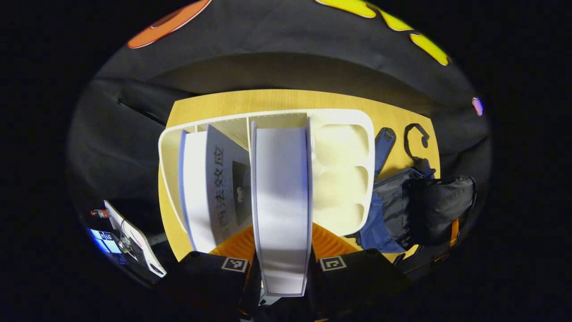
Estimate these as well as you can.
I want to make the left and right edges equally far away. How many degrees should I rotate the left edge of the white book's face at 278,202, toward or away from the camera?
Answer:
turn it toward the camera by 3°
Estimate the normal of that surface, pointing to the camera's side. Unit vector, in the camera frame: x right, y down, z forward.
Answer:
(-0.01, -0.14, -0.99)
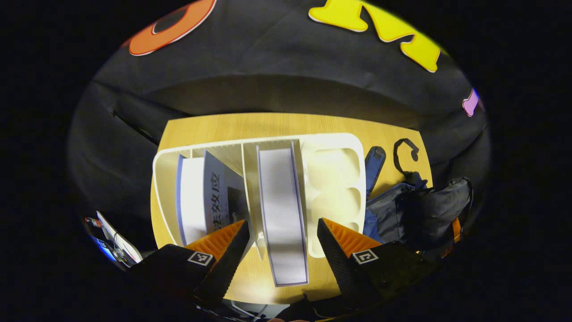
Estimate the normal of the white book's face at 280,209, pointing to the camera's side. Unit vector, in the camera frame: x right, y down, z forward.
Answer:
(0.02, -0.25, -0.97)
